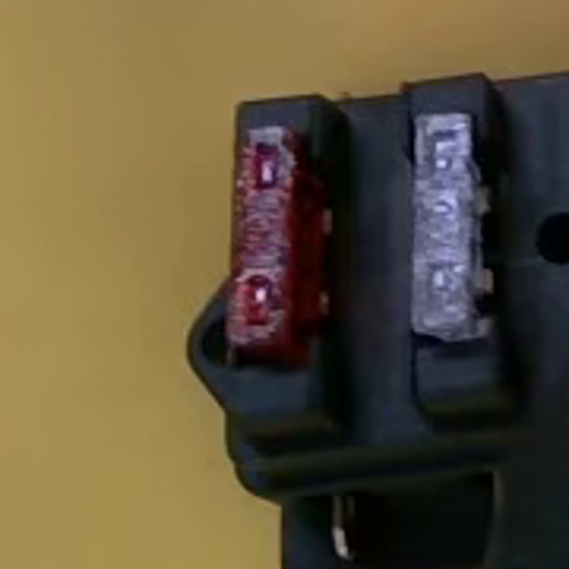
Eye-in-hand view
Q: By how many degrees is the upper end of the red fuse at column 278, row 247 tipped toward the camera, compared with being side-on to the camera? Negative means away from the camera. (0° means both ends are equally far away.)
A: -22
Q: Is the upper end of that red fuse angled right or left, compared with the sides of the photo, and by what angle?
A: right by 1 degree
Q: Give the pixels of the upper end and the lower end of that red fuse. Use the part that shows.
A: column 280, row 127 and column 276, row 369
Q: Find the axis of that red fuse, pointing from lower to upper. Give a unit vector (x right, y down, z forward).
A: [-0.01, -0.94, 0.34]
